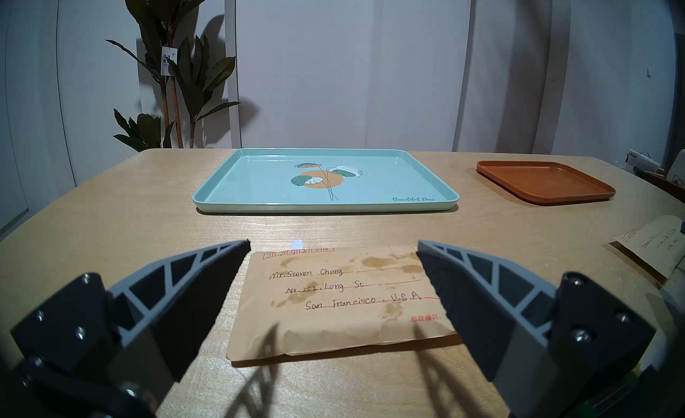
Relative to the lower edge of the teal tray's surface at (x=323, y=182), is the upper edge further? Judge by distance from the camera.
Yes
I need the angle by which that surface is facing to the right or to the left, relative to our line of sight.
1 deg to the right
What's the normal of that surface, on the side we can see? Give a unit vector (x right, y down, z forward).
(0.04, -0.87, -0.49)
